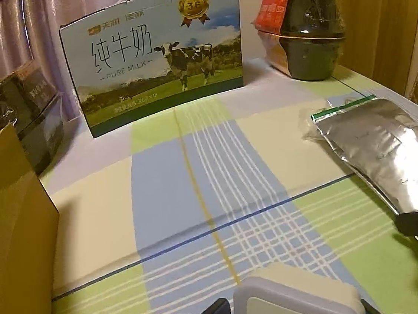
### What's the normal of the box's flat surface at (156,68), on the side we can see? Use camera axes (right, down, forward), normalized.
[0.29, 0.49, -0.82]

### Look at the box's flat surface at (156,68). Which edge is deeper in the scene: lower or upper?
lower

